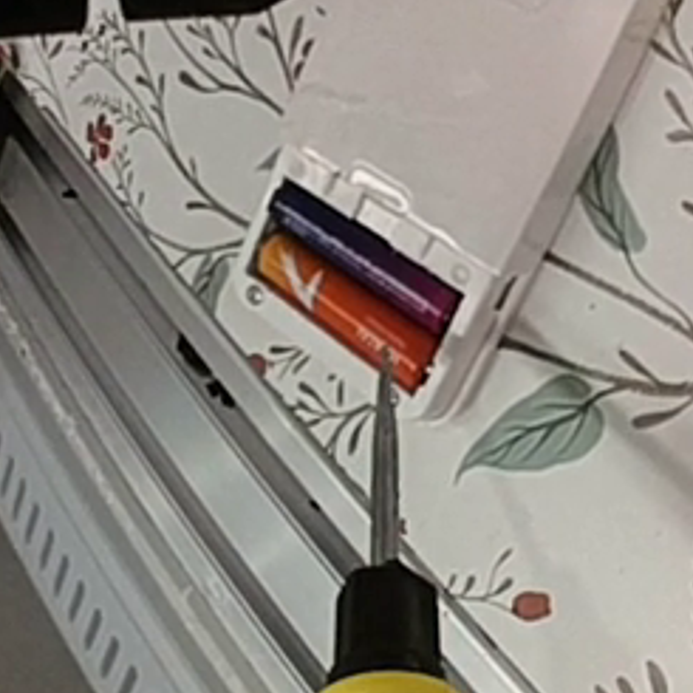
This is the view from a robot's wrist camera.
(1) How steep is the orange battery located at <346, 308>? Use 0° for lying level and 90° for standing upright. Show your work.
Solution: Ends: right <433, 366>; left <258, 250>
Axis, left to right (right, down, forward): x=0.71, y=0.49, z=-0.50
Up: x=-0.69, y=0.02, z=-0.72
Result: 7°
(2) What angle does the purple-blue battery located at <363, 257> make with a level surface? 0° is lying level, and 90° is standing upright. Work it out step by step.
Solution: Ends: right <453, 319>; left <273, 196>
Axis, left to right (right, down, forward): x=0.69, y=0.52, z=-0.50
Up: x=-0.69, y=0.02, z=-0.72
Result: 6°
